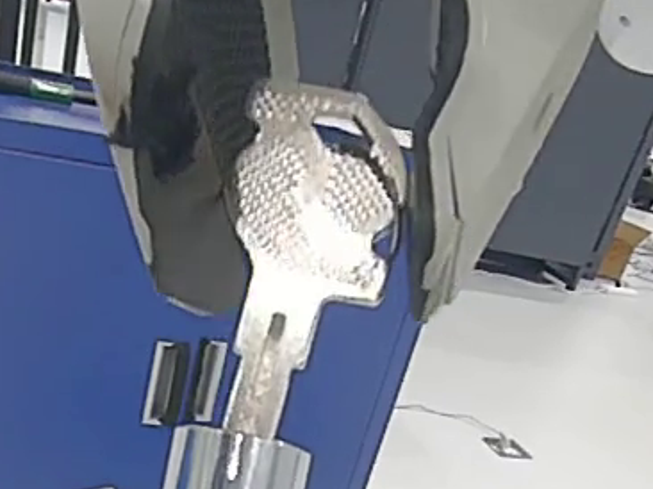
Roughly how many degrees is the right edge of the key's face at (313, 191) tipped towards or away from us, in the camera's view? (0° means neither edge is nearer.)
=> Towards by 2 degrees.
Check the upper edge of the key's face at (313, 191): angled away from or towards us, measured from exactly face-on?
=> Away.
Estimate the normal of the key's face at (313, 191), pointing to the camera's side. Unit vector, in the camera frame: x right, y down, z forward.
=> (-0.01, -0.28, -0.96)
